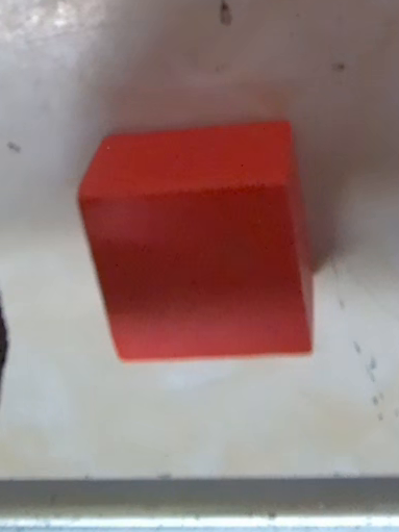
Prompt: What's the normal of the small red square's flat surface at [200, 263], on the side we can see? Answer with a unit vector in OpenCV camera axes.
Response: x=-0.17, y=0.66, z=-0.73

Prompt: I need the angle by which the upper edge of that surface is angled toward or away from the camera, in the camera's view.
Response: Toward by 42 degrees.

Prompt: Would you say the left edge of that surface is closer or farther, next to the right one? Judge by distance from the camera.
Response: Farther.

